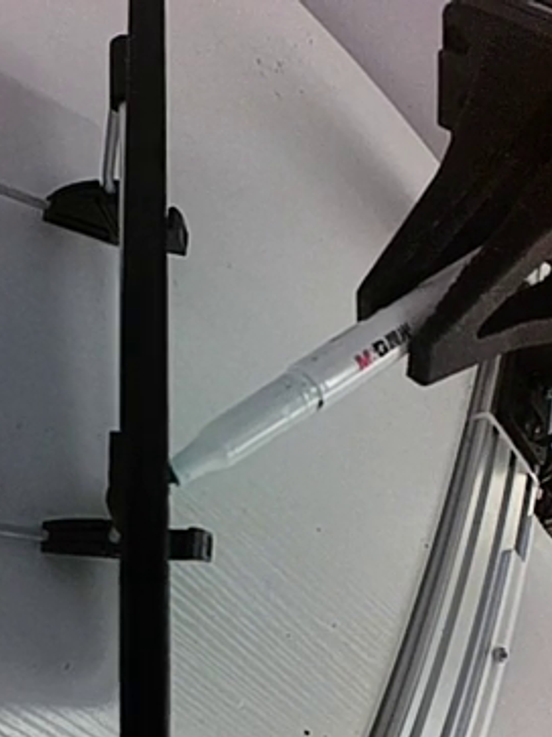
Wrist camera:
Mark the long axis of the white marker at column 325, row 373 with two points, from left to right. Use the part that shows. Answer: column 174, row 481 and column 475, row 265
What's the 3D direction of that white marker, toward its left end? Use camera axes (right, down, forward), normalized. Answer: [-0.73, 0.50, -0.46]
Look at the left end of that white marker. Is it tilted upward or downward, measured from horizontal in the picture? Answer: Down.
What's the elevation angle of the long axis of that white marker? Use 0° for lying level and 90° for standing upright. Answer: 21°.
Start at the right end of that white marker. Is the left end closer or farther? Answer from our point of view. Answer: Closer.
